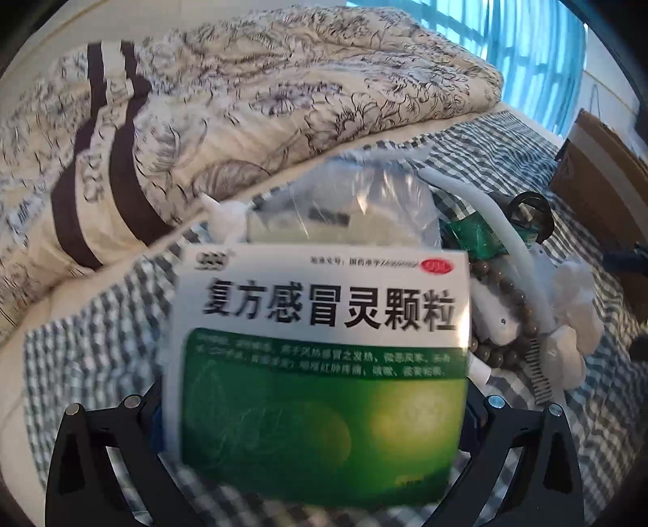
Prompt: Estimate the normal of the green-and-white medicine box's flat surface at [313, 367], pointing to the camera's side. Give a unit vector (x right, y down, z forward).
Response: (-0.11, -0.27, -0.96)

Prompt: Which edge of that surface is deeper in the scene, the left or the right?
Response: The left edge.

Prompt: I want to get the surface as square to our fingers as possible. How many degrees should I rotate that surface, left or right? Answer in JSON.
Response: {"turn": "right", "degrees": 10}

